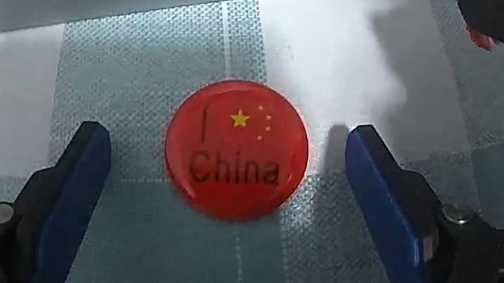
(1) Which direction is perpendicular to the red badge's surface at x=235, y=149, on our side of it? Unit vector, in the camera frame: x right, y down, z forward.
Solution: x=0.04, y=-0.19, z=-0.98
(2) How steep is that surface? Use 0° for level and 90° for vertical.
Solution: 5 degrees
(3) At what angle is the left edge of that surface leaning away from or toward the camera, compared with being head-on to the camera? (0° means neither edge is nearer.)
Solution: 0 degrees
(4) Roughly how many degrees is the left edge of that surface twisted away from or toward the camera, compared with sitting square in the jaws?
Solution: away from the camera by 2 degrees
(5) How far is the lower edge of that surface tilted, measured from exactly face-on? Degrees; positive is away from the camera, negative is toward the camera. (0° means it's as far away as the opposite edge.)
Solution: -10
